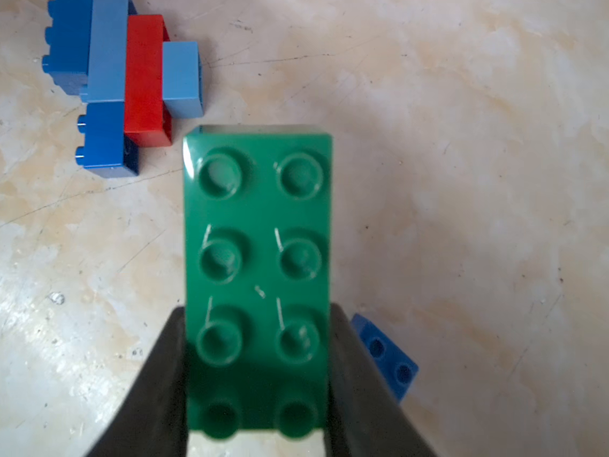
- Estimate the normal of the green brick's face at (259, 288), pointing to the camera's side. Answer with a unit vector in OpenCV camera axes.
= x=0.16, y=0.24, z=-0.96
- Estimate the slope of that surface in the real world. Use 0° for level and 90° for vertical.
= 16 deg.
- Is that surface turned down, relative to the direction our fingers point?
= No.
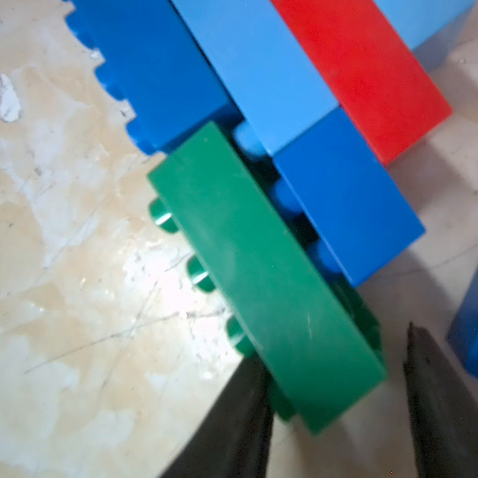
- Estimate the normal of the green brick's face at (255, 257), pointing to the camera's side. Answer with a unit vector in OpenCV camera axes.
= x=-0.30, y=0.08, z=-0.95
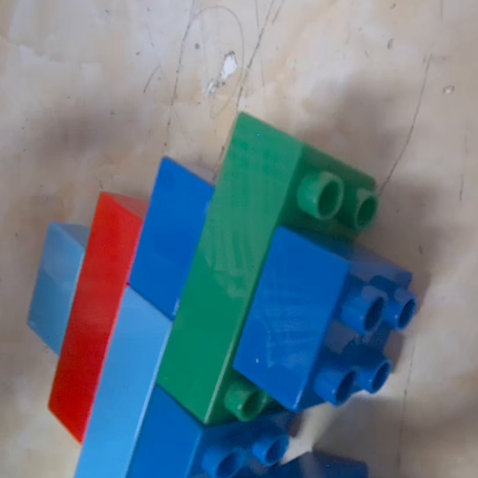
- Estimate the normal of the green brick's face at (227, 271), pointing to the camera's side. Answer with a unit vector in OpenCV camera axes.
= x=-0.68, y=-0.13, z=-0.72
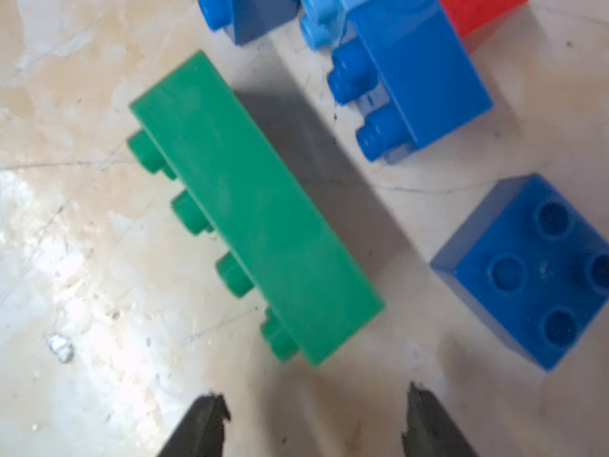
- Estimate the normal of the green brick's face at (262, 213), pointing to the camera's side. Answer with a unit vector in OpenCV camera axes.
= x=0.07, y=0.00, z=-1.00
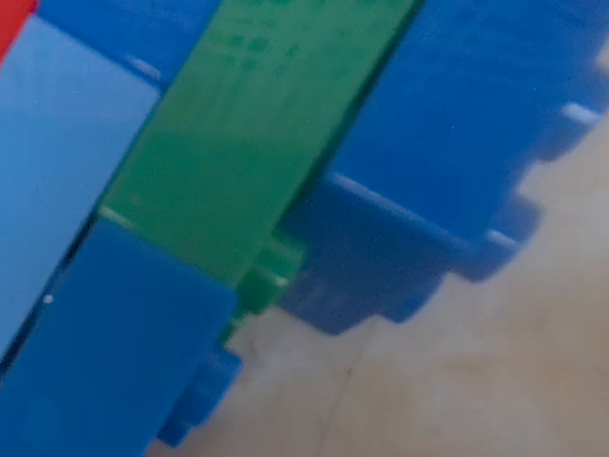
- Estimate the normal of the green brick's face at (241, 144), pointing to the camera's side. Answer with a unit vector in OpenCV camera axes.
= x=0.37, y=-0.40, z=-0.84
